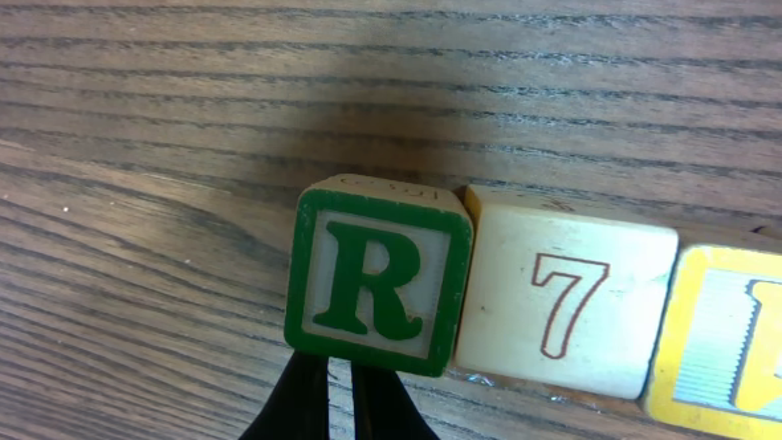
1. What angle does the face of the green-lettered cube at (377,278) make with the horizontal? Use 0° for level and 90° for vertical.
1 degree
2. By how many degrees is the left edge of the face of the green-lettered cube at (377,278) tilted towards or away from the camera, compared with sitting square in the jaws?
8 degrees away
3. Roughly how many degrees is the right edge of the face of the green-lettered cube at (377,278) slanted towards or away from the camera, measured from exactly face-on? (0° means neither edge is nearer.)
6 degrees towards
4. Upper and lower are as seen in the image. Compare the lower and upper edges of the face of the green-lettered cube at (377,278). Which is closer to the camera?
Upper
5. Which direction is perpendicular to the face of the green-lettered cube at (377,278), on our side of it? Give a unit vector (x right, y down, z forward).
(-0.06, 0.18, -0.98)
